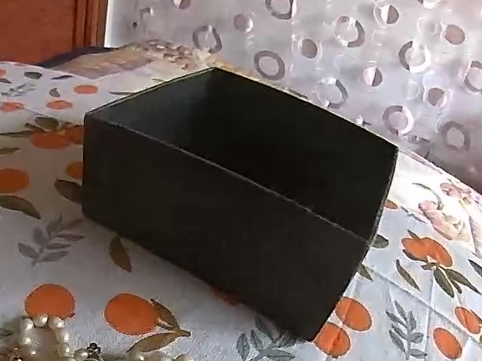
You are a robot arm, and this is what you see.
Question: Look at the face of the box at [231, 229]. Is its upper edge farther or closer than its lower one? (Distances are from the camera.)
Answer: Closer.

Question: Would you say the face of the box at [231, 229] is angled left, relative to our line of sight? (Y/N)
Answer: Y

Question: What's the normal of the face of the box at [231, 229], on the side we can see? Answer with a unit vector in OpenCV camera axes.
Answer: (-0.41, 0.37, -0.83)

